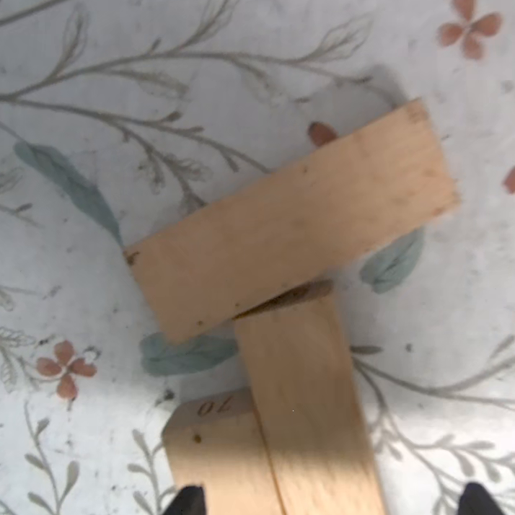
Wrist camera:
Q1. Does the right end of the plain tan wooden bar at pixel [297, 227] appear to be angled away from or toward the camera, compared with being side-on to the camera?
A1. toward

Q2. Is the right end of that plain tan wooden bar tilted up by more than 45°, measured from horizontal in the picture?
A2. no

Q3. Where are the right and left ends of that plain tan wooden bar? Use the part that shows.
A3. [442, 150] and [147, 306]

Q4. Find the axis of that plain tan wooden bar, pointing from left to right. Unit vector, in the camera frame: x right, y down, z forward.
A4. (0.87, -0.43, -0.25)

